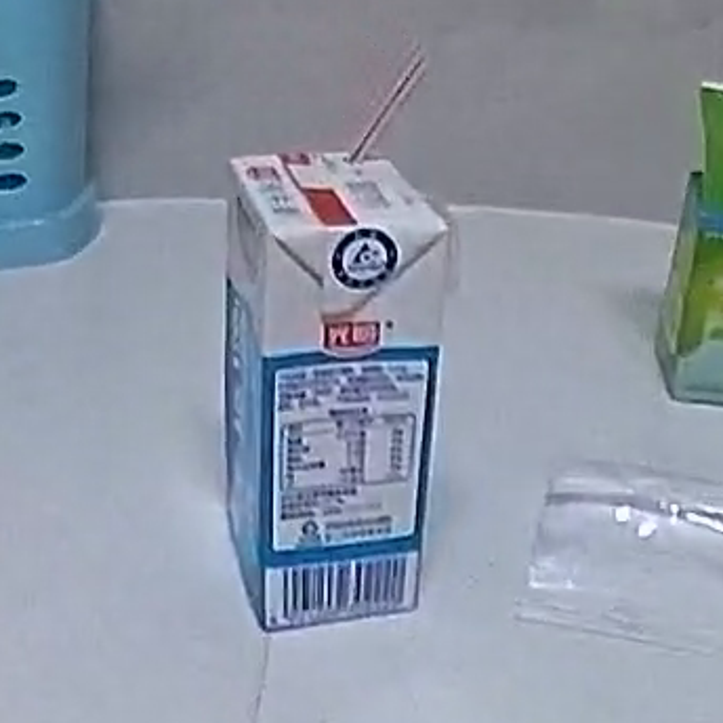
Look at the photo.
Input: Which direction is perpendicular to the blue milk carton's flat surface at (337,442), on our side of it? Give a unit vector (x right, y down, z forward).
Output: [0.23, 0.41, -0.88]
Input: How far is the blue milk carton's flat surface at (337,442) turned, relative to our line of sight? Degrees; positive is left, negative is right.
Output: -14
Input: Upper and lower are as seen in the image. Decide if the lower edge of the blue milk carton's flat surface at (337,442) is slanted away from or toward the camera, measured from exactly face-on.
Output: away from the camera
